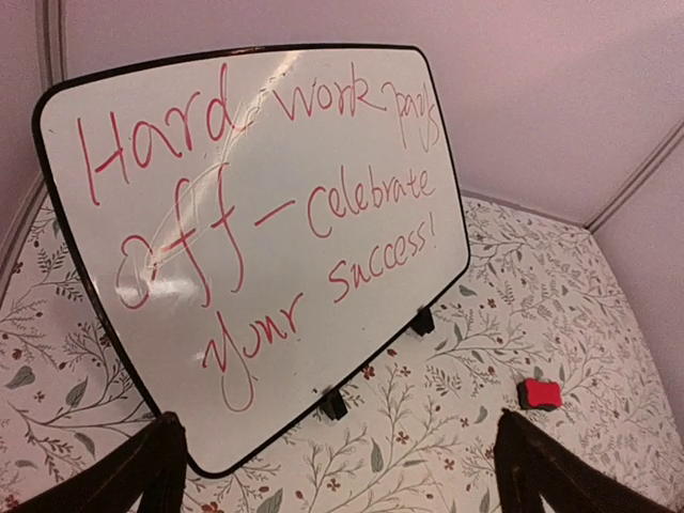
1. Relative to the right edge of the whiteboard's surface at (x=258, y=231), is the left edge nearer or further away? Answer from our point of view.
Nearer.
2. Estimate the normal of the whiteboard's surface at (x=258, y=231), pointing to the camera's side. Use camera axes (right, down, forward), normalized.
(0.68, 0.05, -0.73)
